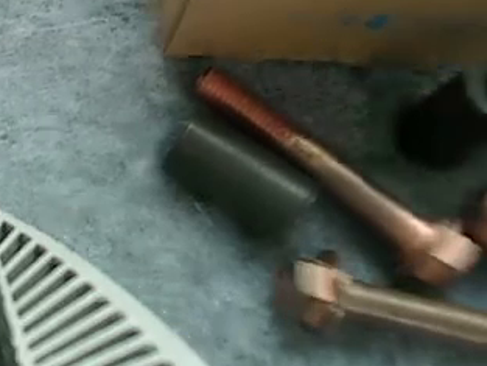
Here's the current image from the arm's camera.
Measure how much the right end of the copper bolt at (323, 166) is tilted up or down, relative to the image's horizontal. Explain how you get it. Ends: right (463, 274); left (202, 74)
Result: down by 37 degrees
